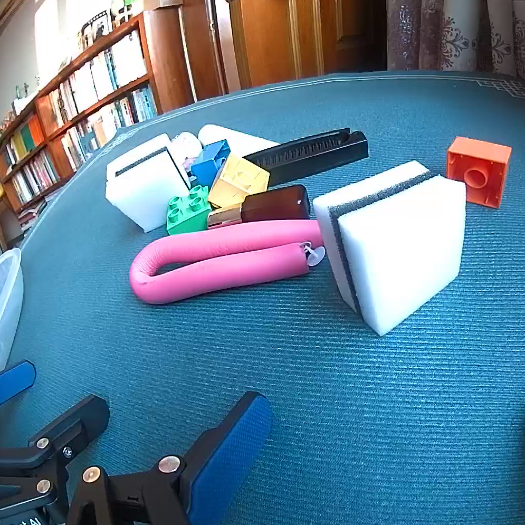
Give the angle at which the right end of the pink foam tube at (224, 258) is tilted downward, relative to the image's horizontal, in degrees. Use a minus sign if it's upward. -10
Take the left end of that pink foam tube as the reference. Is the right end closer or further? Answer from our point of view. Closer.
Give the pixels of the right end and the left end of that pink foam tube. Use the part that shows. (323, 243) and (128, 277)
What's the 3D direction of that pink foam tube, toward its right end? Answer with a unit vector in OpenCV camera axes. x=0.94, y=-0.13, z=-0.32
